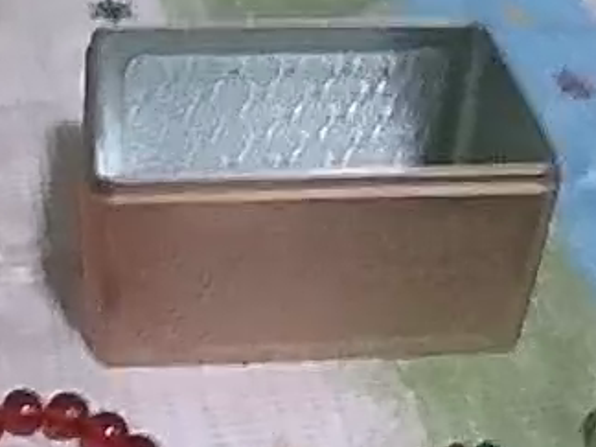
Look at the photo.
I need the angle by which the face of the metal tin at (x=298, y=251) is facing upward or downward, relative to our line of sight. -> down by 38 degrees
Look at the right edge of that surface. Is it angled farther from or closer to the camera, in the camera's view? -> farther
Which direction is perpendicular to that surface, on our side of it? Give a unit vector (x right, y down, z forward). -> (0.13, 0.59, -0.80)
